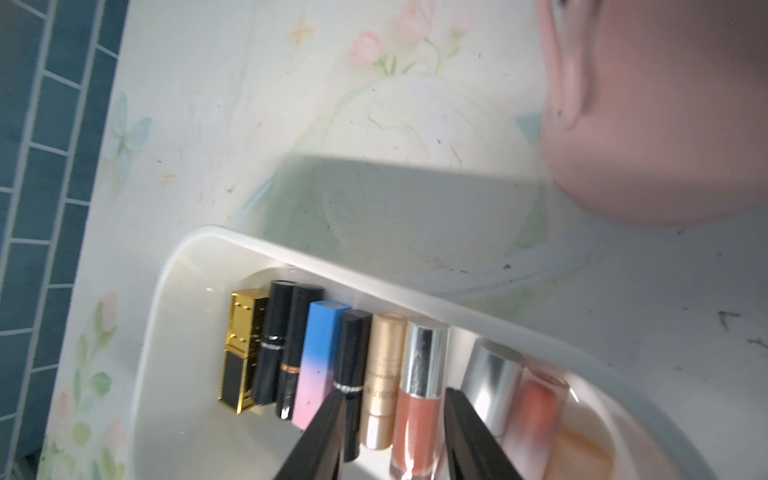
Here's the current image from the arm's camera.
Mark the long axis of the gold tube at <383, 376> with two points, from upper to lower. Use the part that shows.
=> <390, 314> and <374, 450>
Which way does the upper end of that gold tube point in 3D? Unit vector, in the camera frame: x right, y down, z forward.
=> [0.13, -0.99, 0.03]
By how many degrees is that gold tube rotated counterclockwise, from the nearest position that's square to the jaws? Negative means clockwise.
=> -8
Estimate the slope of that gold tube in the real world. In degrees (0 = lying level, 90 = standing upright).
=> 1°
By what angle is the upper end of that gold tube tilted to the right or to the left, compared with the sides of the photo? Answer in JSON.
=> {"direction": "right", "degrees": 7}
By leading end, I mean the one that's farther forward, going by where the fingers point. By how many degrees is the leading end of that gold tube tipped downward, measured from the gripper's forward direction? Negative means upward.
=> -63
